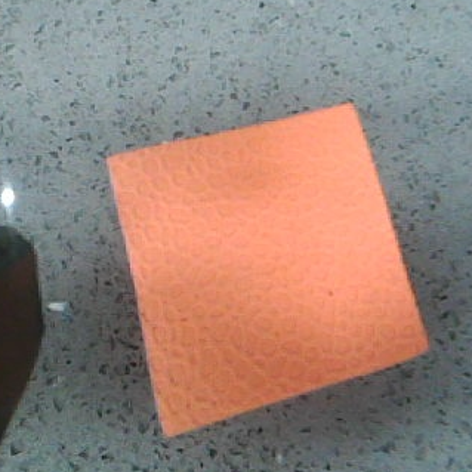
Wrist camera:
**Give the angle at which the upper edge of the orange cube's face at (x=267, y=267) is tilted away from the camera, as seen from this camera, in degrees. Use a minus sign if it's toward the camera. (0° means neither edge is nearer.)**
10

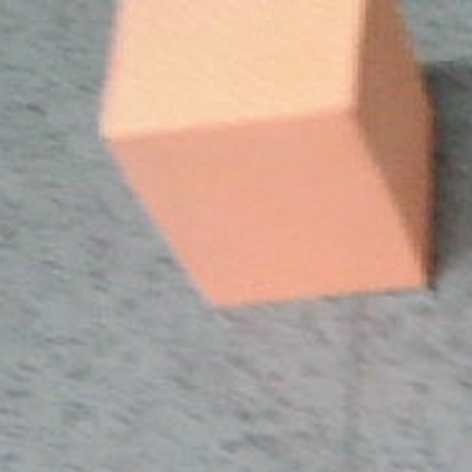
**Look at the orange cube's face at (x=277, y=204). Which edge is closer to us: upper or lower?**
Upper.

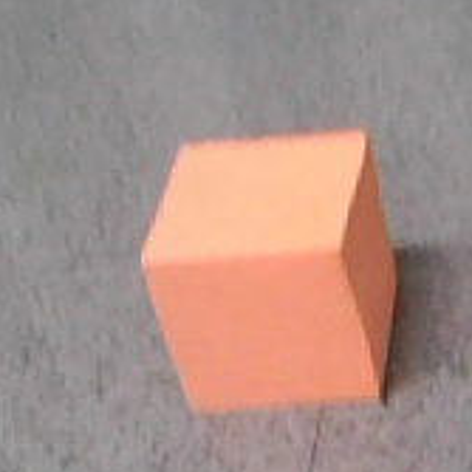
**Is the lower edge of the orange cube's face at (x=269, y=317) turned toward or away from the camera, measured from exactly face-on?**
Away.

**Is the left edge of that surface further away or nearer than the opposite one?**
Further away.

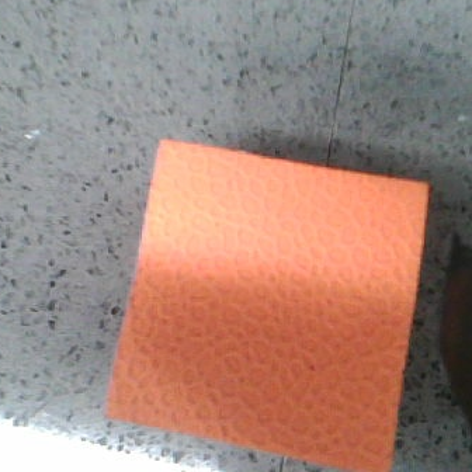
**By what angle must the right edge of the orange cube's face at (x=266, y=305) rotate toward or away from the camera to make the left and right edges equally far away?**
0 degrees.

